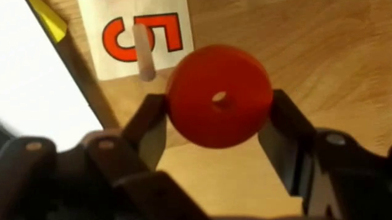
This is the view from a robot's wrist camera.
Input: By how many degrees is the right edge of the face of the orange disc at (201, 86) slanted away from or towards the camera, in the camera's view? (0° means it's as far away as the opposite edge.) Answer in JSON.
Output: {"direction": "away", "degrees": 8}
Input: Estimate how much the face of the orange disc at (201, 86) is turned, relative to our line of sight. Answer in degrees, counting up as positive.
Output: -19
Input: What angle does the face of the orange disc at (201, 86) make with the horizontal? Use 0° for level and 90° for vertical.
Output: 10 degrees
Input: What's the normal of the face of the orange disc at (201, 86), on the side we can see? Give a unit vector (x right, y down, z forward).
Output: (0.13, 0.37, -0.92)
